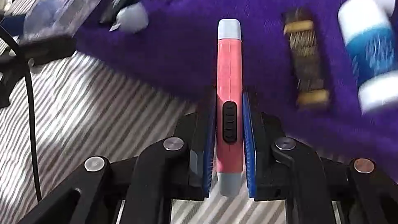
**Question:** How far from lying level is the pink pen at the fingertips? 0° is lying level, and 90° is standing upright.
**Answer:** 4°

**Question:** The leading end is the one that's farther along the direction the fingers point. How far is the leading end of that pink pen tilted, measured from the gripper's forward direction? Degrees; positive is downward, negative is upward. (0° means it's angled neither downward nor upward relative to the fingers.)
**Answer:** -48

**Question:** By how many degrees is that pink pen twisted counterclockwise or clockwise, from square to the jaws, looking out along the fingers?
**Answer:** 0°

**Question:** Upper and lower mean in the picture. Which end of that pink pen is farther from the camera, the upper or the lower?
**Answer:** The upper end

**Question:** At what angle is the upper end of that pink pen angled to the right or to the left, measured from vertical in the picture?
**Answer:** 0°

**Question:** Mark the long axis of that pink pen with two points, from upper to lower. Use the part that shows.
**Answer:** (230, 19) and (229, 196)

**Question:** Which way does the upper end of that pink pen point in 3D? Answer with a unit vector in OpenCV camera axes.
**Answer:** (0.04, -0.99, 0.15)

